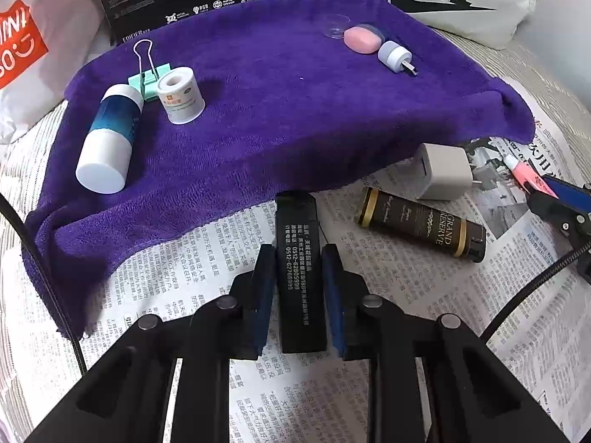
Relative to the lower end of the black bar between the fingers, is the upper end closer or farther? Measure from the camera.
farther
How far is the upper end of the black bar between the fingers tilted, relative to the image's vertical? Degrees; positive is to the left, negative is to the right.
3
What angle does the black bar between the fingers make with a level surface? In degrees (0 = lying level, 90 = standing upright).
1 deg
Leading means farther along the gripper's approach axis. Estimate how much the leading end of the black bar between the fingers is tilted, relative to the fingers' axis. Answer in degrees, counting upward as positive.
45
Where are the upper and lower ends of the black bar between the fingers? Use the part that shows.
(294,191) and (304,353)
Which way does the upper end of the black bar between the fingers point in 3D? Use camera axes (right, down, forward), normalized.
x=-0.05, y=-0.92, z=0.38
